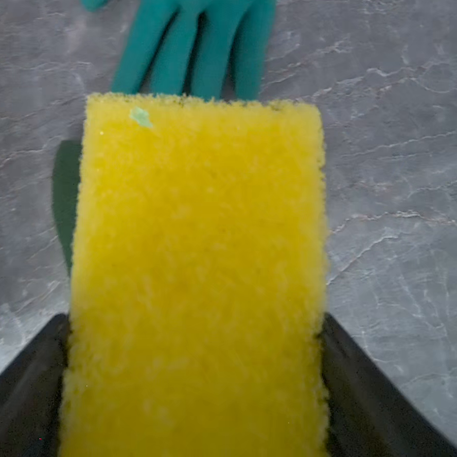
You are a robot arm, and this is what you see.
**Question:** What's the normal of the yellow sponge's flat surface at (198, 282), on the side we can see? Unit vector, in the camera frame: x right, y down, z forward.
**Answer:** x=0.15, y=-0.04, z=-0.99

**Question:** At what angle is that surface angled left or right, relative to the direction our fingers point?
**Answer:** 3 deg right

